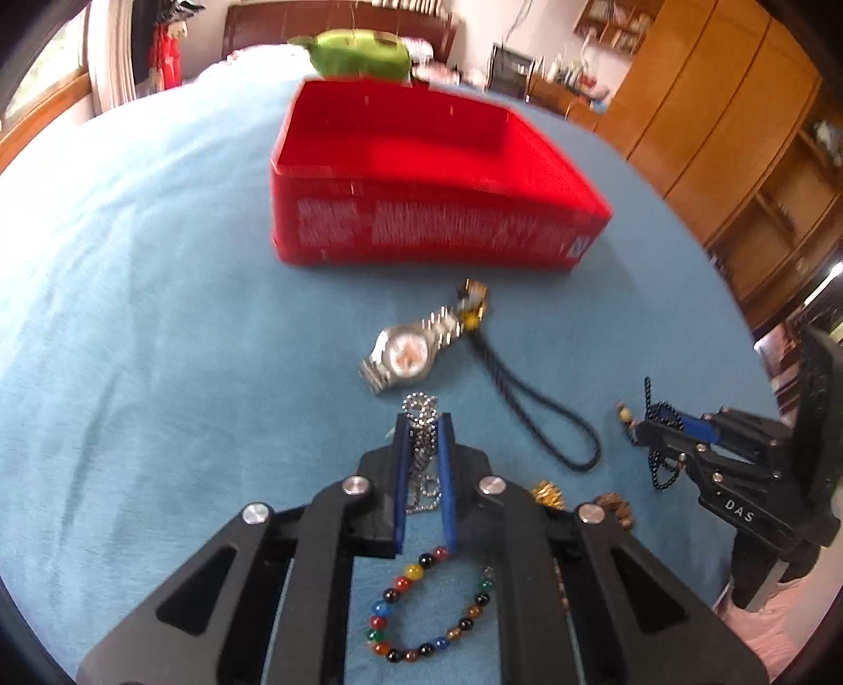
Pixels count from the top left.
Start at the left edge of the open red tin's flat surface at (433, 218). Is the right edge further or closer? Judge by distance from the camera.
Further.

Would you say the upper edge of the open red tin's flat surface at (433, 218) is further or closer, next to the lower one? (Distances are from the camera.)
Closer.

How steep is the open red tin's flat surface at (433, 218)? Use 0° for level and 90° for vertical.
87 deg.

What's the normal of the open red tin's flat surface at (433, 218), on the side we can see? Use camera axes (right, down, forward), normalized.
(0.22, 0.84, -0.50)

